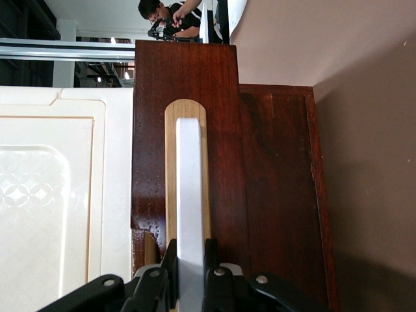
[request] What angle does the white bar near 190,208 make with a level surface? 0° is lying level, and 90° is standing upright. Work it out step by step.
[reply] Ends: lower 190,311; upper 190,118
Axis, upper to lower (right, down, forward): x=0.02, y=0.95, z=-0.33
Up: x=-0.99, y=0.03, z=-0.12
Result: 3°
